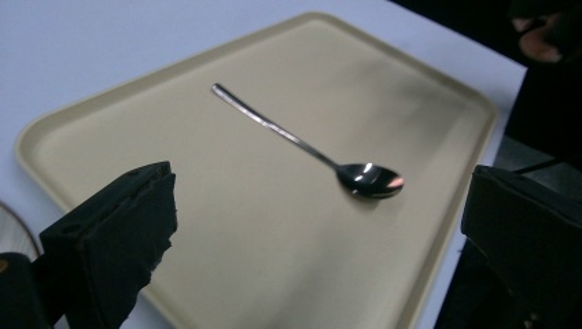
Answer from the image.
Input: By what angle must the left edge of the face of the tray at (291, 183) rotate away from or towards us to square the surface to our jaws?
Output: turn it away from us by 11 degrees
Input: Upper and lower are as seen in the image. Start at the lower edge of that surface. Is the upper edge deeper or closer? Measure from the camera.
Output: deeper
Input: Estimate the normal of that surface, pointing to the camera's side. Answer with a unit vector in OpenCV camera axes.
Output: [0.20, -0.64, -0.75]
